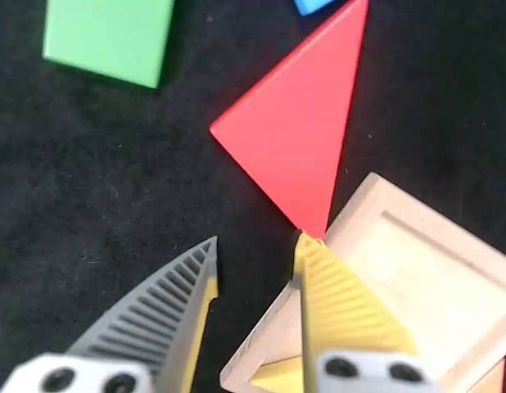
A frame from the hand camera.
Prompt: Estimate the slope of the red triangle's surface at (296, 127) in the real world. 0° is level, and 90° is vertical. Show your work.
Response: Normal (right, down, forward): x=0.15, y=0.31, z=-0.94
Up: x=0.13, y=0.32, z=-0.94
Result: 1°

